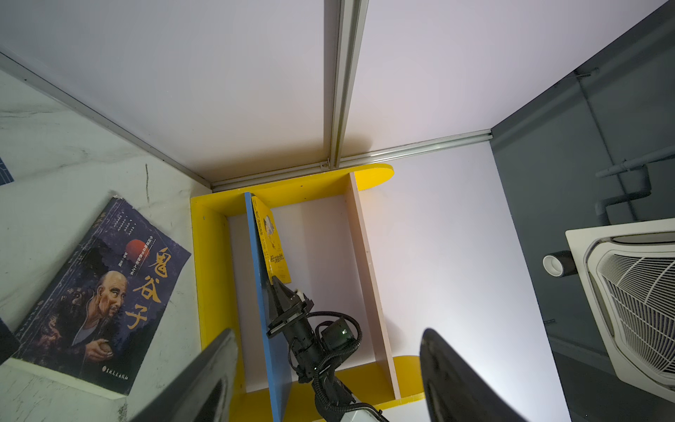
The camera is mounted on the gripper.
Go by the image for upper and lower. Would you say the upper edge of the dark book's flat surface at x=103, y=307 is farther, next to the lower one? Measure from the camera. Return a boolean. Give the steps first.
Normal (right, down, forward): [0.97, -0.23, 0.05]
Result: True
